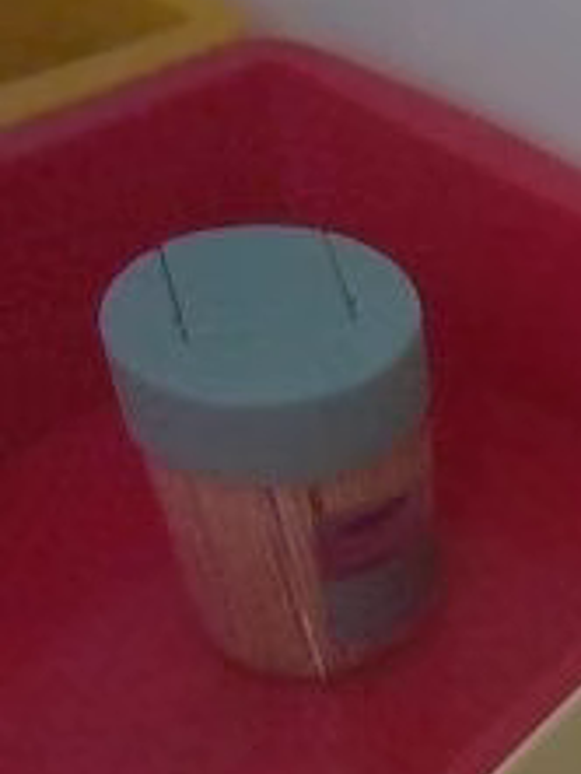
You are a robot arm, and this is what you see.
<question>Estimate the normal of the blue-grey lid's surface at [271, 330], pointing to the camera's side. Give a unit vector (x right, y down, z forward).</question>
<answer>(-0.10, -0.68, -0.72)</answer>
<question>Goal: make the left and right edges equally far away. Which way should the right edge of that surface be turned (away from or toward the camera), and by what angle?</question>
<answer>Turn it 8 deg away from the camera.</answer>
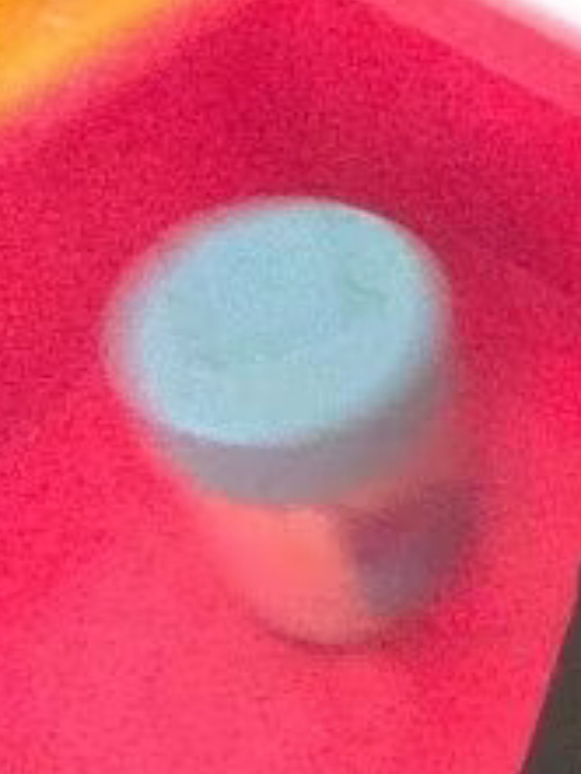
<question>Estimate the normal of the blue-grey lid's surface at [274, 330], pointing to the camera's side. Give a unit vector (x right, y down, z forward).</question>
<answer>(-0.18, -0.48, -0.86)</answer>
